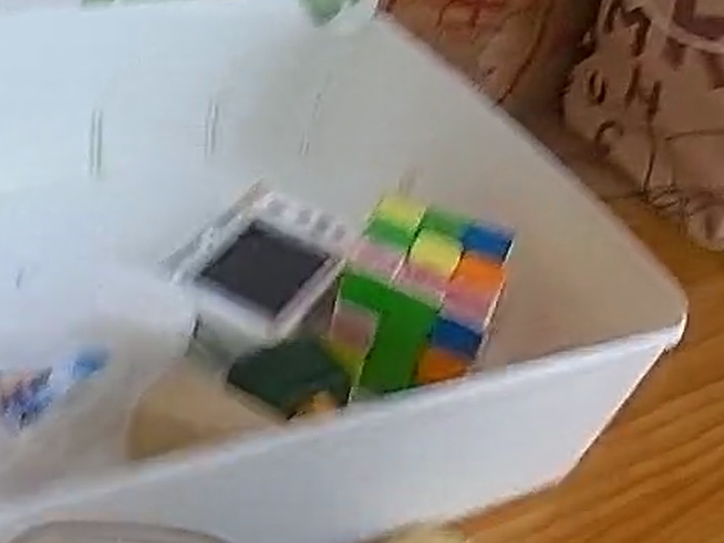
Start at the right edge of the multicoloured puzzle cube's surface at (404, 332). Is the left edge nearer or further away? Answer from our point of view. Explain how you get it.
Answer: Normal (right, down, forward): [-0.42, 0.50, -0.76]
Result: Further away
